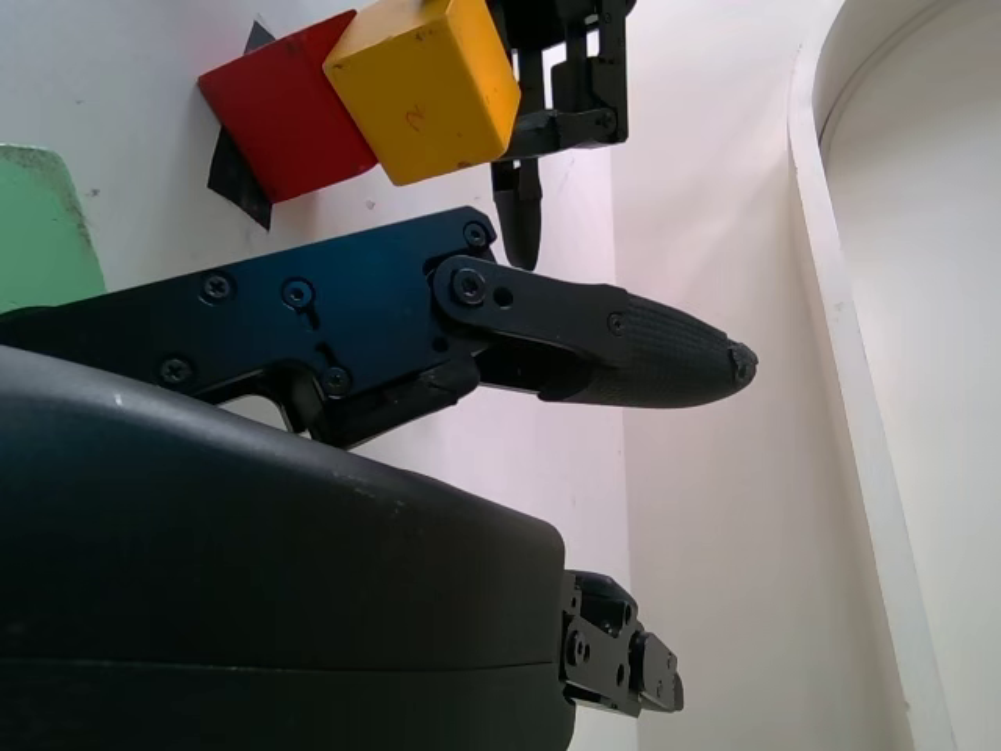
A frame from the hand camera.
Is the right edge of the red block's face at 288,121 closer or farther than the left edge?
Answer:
closer
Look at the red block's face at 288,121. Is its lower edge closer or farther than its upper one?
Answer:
farther
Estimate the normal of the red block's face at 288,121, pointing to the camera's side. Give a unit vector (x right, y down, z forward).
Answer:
[-0.21, 0.62, -0.76]
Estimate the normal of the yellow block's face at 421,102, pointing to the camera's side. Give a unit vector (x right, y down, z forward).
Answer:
[-0.12, 0.70, -0.70]
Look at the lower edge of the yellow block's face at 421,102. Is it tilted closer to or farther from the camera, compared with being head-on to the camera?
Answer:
farther
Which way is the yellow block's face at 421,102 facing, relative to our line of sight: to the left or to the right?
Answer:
left
